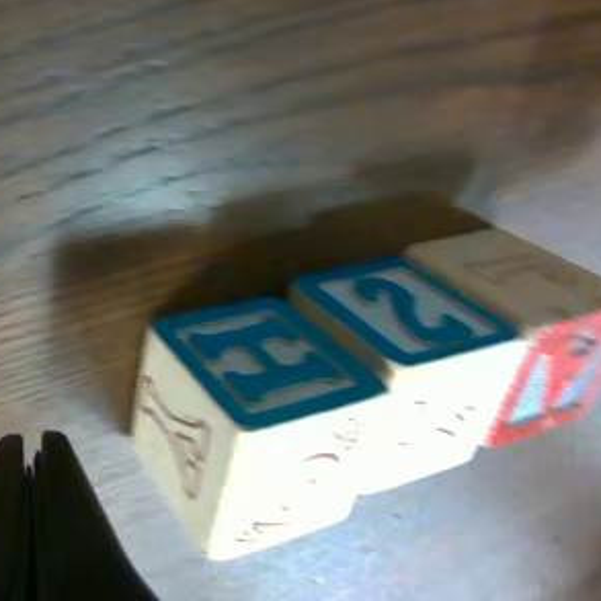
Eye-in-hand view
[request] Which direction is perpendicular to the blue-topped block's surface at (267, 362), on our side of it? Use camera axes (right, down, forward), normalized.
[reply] [0.23, -0.79, -0.56]
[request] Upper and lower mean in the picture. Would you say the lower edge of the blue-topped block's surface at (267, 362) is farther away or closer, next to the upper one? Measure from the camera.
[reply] closer
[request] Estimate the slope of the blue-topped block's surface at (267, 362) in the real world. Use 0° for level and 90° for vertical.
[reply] 86°
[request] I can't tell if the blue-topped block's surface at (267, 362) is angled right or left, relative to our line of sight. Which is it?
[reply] right
